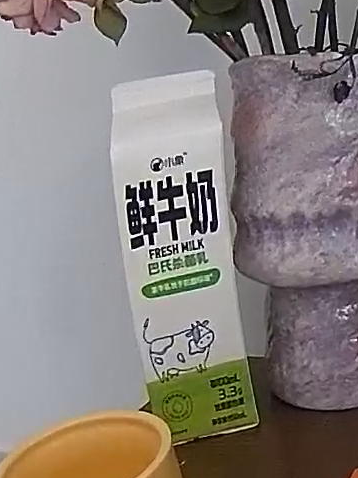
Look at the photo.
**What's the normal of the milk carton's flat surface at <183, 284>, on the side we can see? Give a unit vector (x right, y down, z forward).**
x=0.05, y=0.17, z=-0.98

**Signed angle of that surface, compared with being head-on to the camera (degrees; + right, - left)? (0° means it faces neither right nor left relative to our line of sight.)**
3

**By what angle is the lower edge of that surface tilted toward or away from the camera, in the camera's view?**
away from the camera by 13°

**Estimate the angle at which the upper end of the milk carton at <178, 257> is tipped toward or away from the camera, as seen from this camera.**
toward the camera by 11°

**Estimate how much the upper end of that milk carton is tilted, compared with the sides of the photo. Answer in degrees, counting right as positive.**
-7

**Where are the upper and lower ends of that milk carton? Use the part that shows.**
<165, 75> and <210, 438>

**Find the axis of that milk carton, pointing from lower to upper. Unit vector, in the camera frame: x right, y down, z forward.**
x=-0.16, y=-0.98, z=-0.15

